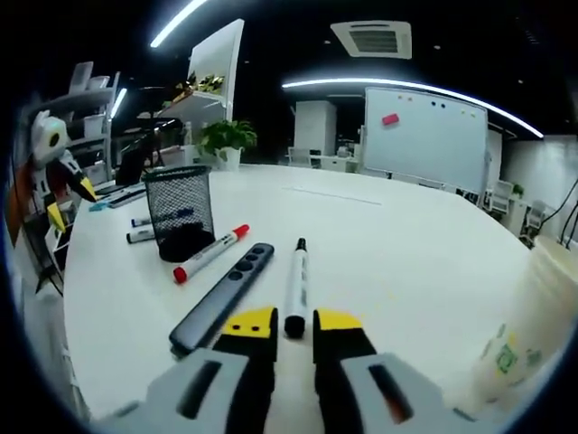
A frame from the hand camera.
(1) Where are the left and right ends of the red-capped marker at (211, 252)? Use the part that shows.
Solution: (174, 278) and (248, 226)
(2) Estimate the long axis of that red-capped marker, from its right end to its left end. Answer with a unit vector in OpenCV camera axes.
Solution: (-0.36, 0.31, -0.88)
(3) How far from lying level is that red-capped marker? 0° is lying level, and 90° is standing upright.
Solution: 0°
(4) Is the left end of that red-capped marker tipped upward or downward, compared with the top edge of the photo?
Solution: Down
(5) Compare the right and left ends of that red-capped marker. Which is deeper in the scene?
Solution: Right
